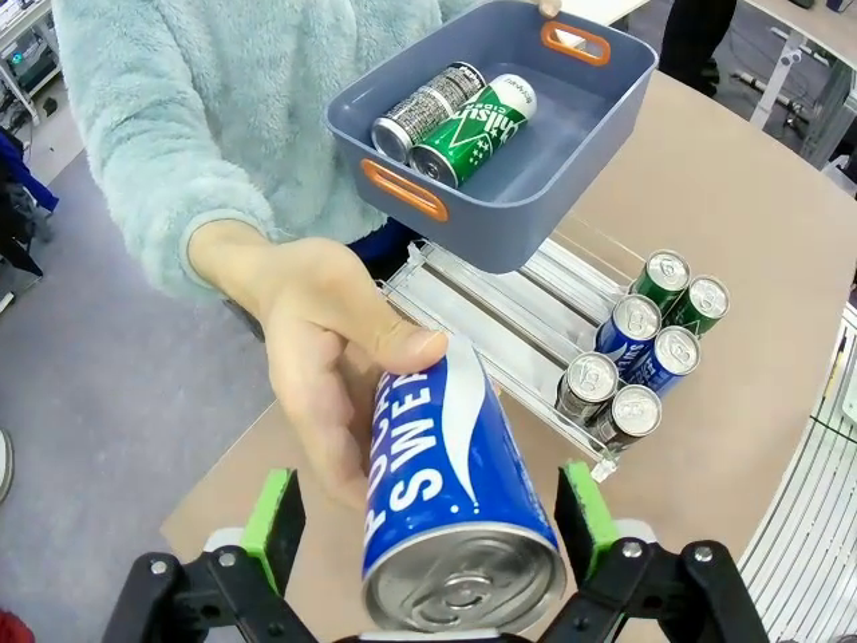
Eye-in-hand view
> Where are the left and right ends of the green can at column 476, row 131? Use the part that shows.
column 425, row 179 and column 528, row 83
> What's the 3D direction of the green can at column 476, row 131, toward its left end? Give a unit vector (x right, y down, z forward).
x=-0.63, y=0.73, z=-0.25
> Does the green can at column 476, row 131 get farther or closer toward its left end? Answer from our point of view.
Closer.
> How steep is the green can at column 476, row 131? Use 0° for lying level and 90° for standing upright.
1 degree.
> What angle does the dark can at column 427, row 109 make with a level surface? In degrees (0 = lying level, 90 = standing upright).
1 degree.
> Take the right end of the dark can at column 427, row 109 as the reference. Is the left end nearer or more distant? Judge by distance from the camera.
Nearer.
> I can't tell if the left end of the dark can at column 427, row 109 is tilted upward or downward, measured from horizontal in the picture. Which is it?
Down.
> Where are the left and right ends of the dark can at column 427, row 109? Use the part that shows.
column 378, row 151 and column 477, row 69
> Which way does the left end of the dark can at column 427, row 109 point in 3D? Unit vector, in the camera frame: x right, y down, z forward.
x=-0.63, y=0.72, z=-0.29
